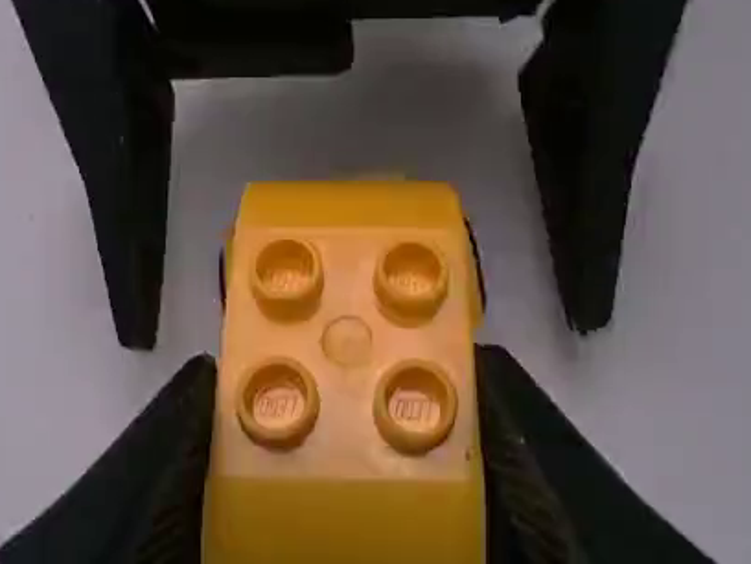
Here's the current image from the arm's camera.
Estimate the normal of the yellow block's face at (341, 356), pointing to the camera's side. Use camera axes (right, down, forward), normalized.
x=0.00, y=-0.38, z=-0.93
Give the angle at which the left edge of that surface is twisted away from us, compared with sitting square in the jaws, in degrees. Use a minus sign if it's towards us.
2
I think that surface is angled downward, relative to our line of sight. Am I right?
No.
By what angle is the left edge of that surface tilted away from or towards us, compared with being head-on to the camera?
Away by 2 degrees.
